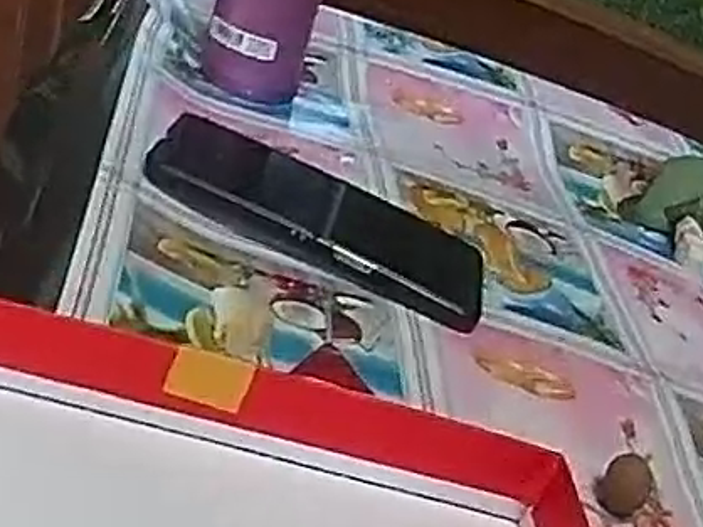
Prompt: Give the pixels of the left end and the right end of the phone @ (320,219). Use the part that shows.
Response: (149,143) and (486,301)

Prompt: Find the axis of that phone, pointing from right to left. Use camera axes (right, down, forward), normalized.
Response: [-0.91, -0.41, -0.05]

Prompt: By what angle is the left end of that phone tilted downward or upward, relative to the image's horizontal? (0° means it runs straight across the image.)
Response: 25 degrees upward.

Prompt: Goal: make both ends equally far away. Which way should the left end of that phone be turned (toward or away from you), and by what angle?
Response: 0 degrees.

